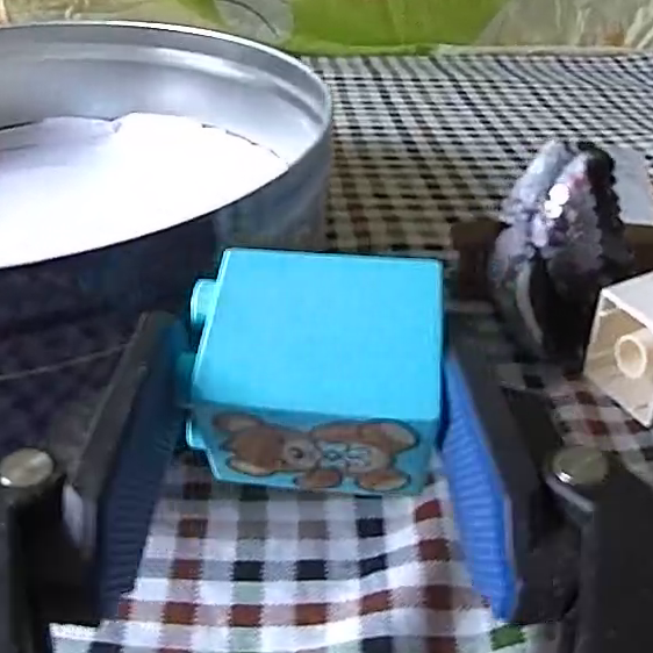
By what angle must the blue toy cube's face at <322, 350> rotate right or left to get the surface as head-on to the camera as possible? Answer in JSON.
{"turn": "right", "degrees": 4}

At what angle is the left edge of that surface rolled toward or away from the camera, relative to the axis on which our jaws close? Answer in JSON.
{"direction": "away", "degrees": 5}

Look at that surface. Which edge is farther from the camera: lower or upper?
the upper edge

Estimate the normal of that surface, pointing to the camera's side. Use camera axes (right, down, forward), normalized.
[-0.05, -0.62, -0.79]

